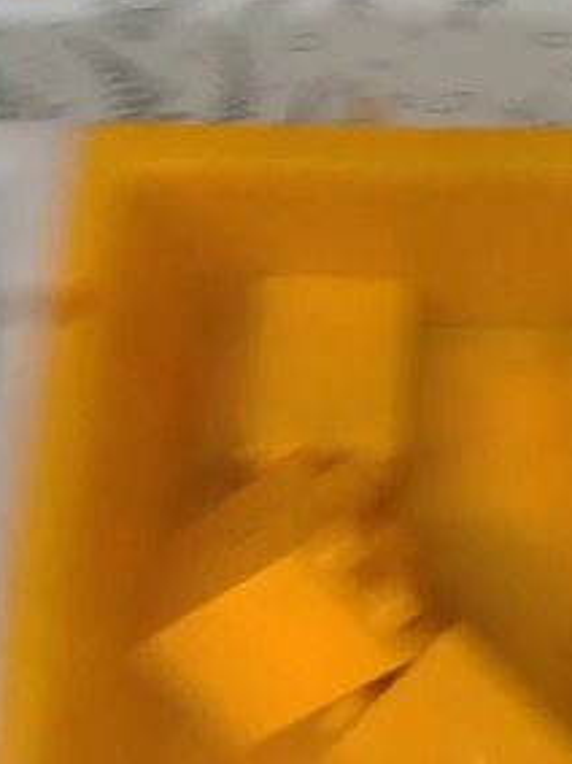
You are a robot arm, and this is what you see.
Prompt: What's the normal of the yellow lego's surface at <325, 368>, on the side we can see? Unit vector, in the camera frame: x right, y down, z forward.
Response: [-0.06, -0.27, -0.96]

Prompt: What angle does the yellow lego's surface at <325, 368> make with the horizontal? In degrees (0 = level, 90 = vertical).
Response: 4 deg

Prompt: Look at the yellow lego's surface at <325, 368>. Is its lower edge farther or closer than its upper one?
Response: closer

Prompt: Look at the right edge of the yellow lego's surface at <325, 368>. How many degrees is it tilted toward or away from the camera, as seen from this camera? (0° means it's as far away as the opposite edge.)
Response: toward the camera by 2 deg

